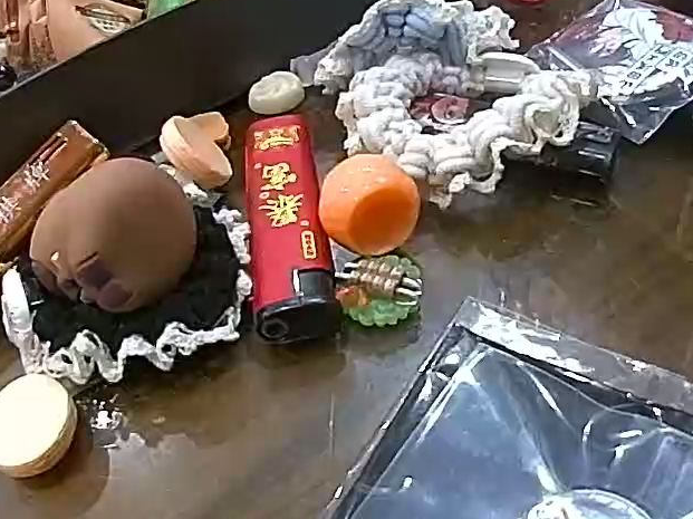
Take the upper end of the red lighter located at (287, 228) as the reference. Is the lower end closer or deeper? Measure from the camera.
Closer
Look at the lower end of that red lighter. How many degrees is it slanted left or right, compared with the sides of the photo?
Right by 5 degrees
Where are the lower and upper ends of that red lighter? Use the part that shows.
(297, 341) and (279, 115)
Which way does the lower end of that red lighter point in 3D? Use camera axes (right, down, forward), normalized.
[0.12, 0.69, -0.71]
